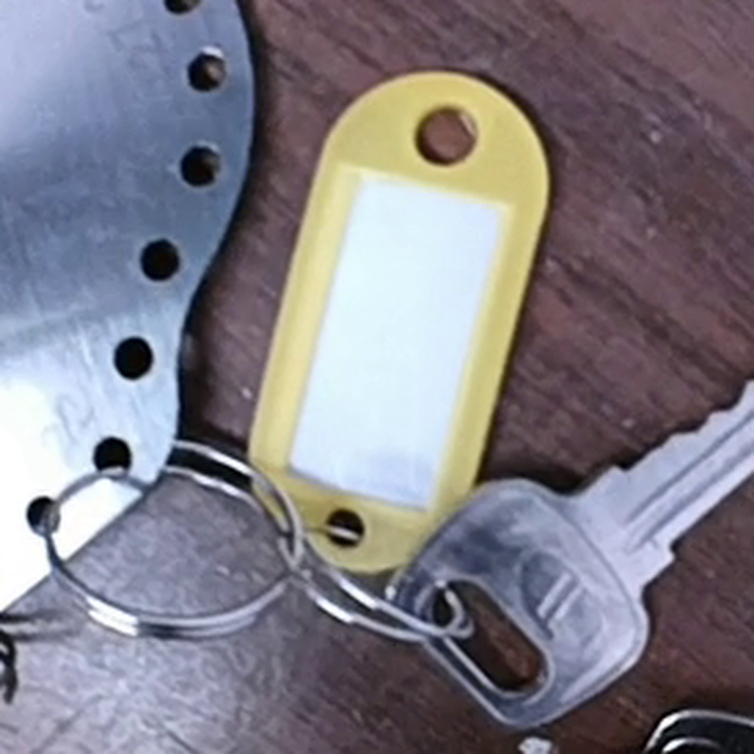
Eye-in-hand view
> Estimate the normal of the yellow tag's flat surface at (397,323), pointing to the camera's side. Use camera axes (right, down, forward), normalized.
(-0.08, 0.04, -1.00)
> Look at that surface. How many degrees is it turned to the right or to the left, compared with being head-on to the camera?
left by 3 degrees
